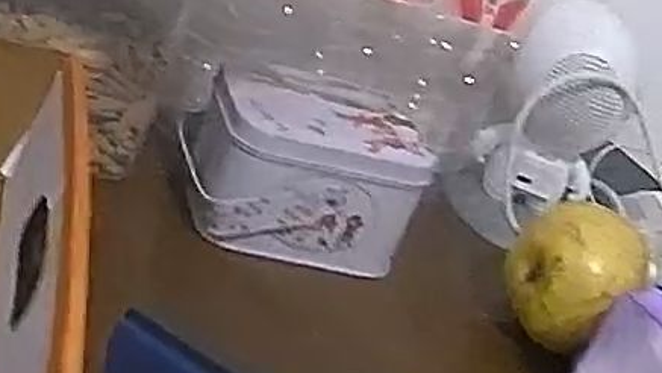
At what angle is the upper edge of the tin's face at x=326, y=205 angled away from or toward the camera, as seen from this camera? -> 30° toward the camera.
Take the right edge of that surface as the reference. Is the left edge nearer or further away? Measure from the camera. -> Nearer.
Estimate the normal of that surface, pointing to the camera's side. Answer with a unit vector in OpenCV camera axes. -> x=0.29, y=0.47, z=-0.83
